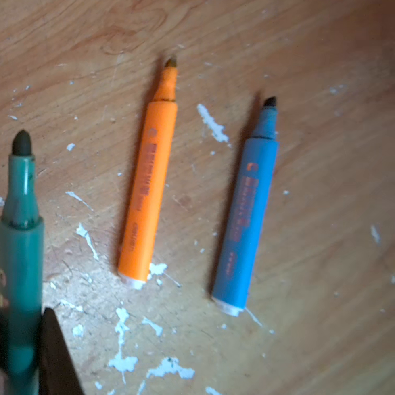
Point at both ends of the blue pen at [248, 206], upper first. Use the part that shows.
[272, 97] and [224, 313]

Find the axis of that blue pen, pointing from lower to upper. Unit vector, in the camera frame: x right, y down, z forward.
[0.22, -0.97, 0.08]

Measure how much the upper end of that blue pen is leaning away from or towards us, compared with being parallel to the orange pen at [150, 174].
away by 3 deg

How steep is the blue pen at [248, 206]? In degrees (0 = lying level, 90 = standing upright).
0 deg

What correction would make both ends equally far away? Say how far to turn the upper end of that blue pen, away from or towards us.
turn it towards us by 5 deg

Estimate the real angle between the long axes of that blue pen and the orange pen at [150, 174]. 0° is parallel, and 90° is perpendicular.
3 deg

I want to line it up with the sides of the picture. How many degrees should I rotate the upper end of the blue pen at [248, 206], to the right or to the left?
turn it left by 12 deg

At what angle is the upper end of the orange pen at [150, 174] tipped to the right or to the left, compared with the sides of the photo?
right by 10 deg

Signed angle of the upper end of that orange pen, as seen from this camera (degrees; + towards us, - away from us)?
-5

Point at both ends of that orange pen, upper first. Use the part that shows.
[172, 57] and [130, 286]

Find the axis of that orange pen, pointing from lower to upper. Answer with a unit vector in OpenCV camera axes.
[0.18, -0.98, 0.03]

